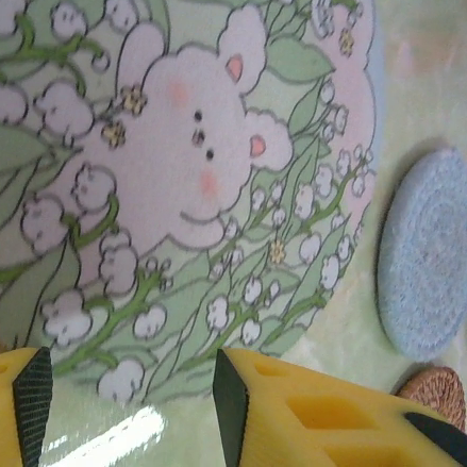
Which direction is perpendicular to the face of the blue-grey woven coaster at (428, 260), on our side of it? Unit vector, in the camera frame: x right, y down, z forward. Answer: x=0.74, y=0.12, z=-0.66
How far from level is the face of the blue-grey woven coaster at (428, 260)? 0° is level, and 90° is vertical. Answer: 1 deg.
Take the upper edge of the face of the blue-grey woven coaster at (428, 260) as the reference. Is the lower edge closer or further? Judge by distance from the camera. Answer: Further.
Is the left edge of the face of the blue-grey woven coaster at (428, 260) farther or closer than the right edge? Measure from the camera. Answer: Closer.
